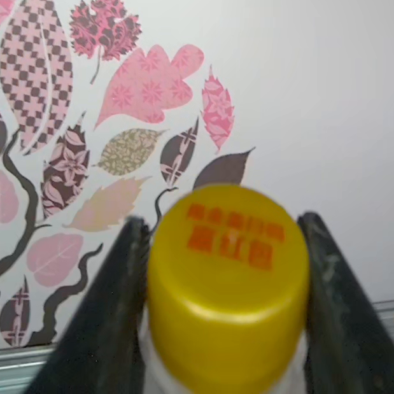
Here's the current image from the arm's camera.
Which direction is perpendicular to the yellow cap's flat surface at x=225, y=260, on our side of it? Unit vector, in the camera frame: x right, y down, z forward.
(0.01, -0.62, -0.79)
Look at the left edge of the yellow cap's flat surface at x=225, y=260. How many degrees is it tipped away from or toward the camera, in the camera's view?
Toward by 3°.
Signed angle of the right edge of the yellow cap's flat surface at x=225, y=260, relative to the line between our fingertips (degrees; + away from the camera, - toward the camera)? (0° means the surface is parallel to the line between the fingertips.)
2
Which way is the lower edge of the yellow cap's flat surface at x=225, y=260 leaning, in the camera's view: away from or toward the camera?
Toward.
